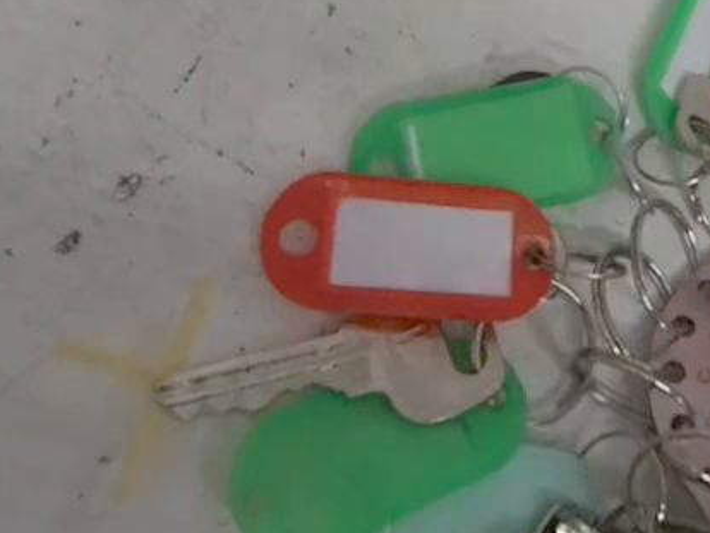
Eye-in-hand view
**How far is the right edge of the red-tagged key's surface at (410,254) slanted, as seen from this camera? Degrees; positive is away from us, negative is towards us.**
6

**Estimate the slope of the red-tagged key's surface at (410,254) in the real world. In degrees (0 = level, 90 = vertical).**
10°.

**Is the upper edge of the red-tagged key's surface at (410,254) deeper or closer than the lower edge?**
Deeper.

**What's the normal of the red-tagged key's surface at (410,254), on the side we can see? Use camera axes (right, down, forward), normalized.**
x=0.05, y=-0.13, z=-0.99

